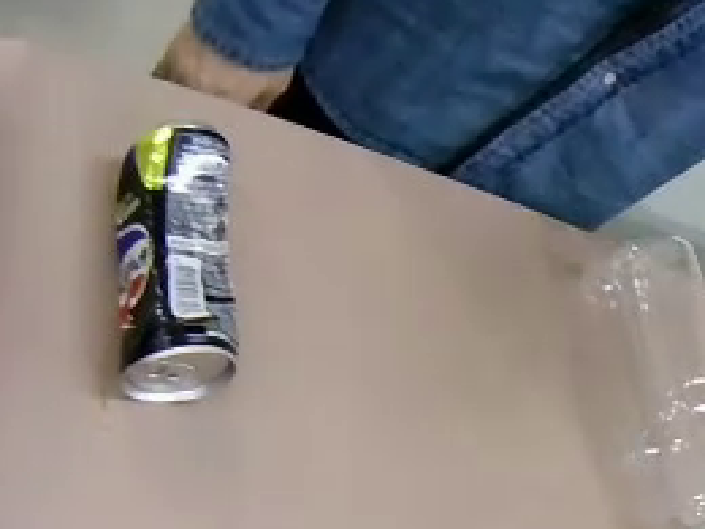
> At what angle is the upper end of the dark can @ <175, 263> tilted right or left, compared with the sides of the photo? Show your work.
Ends: upper <174, 124>; lower <184, 401>
Result: 2° left
